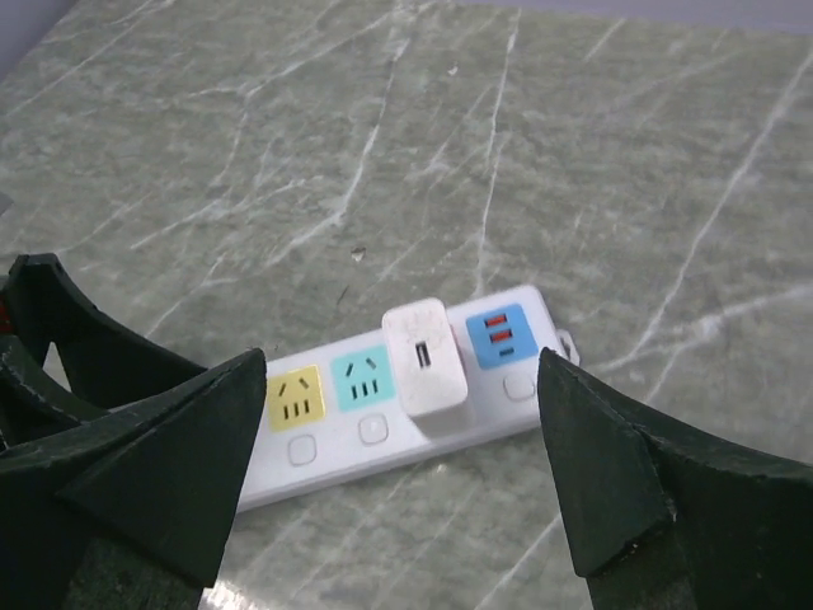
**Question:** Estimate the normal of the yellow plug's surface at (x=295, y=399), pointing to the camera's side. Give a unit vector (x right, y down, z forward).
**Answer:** x=-0.18, y=-0.42, z=-0.89

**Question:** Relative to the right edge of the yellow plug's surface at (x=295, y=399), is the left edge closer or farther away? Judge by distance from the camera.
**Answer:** farther away

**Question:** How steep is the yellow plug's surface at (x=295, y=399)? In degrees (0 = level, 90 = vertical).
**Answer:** 1°

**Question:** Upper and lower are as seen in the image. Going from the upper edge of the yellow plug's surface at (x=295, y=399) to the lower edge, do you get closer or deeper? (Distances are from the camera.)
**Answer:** closer

